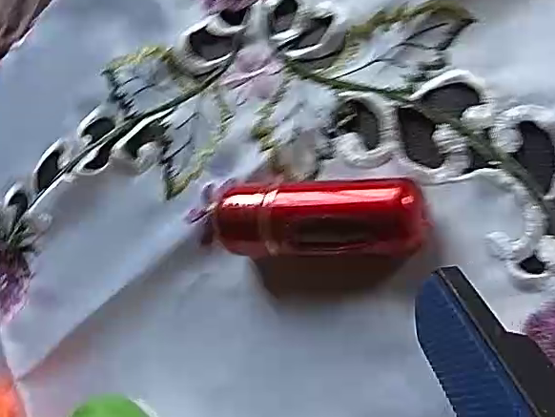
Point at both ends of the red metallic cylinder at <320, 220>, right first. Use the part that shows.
<427, 215> and <213, 223>
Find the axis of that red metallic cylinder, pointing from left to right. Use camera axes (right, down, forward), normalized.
[0.90, -0.03, -0.43]
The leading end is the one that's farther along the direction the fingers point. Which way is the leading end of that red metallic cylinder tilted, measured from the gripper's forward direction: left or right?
left
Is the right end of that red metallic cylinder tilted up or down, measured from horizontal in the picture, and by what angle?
2 degrees up
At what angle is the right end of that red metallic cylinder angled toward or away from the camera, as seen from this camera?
22 degrees toward the camera
